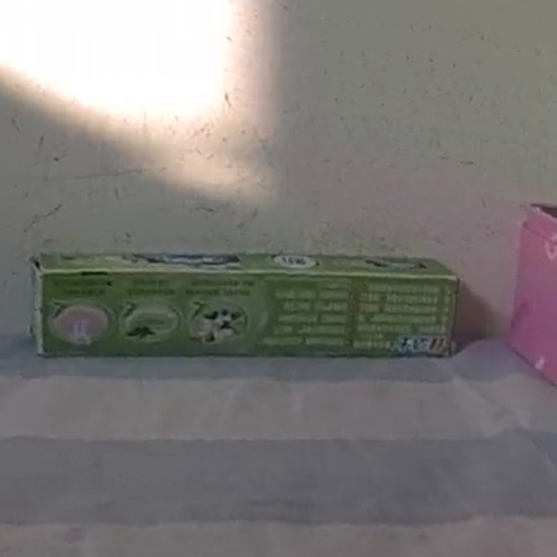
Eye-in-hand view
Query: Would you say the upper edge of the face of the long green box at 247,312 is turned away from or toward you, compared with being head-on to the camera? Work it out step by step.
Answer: Normal (right, down, forward): [0.29, 0.25, -0.92]
Result: Toward me
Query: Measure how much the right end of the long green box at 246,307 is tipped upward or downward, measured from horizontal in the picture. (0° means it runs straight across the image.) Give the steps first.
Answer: Ends: right 460,311; left 30,308
Result: 0 deg
